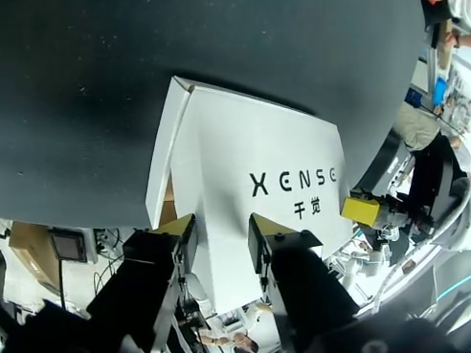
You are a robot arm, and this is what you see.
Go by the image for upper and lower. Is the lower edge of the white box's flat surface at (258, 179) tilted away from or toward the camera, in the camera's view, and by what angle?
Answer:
Toward the camera by 6 deg.
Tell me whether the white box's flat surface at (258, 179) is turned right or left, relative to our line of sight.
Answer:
Right.
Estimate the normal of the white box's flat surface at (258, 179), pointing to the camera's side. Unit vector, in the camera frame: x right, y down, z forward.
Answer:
(0.60, -0.09, -0.79)
